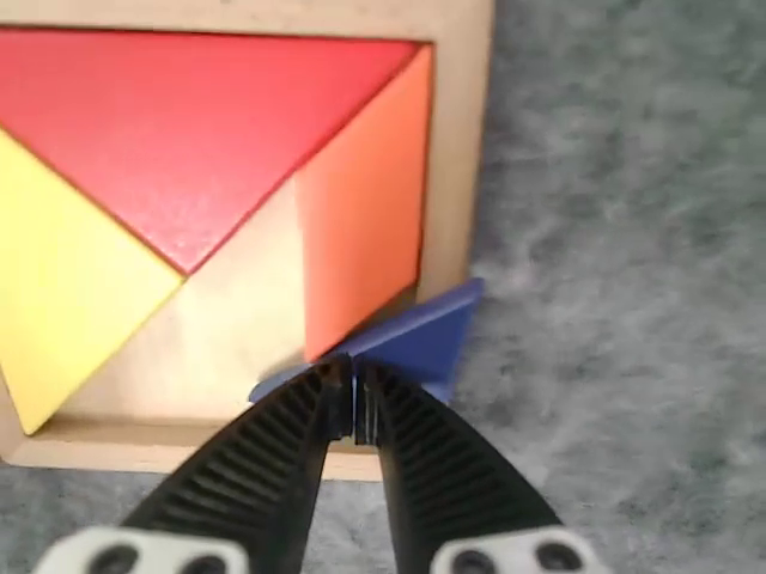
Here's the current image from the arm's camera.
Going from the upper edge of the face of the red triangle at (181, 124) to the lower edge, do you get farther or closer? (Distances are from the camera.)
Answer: farther
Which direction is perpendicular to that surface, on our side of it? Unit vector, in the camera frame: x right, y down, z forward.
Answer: (-0.05, 0.45, -0.89)
